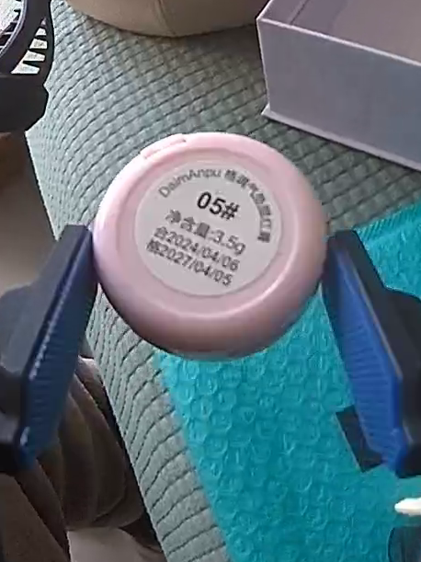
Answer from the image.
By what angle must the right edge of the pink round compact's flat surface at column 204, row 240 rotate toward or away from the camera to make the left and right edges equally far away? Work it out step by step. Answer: Normal (right, down, forward): [-0.08, -0.25, -0.96]
Result: Turn it 6° away from the camera
